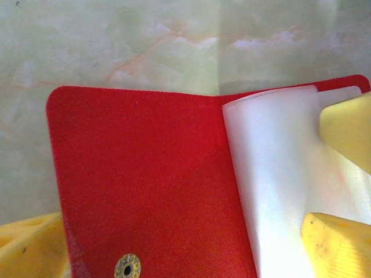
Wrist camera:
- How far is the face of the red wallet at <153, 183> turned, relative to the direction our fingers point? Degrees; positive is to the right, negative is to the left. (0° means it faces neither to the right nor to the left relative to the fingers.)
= 15
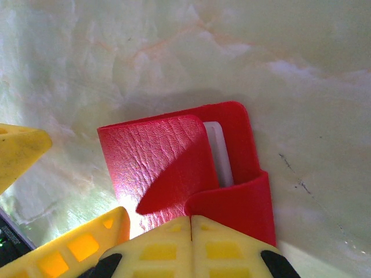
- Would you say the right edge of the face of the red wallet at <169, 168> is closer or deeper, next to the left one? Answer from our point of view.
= closer
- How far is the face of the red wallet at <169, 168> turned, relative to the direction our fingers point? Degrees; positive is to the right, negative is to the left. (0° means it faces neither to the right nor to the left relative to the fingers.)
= -33
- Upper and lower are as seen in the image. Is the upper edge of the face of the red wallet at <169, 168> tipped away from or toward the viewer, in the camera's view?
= toward
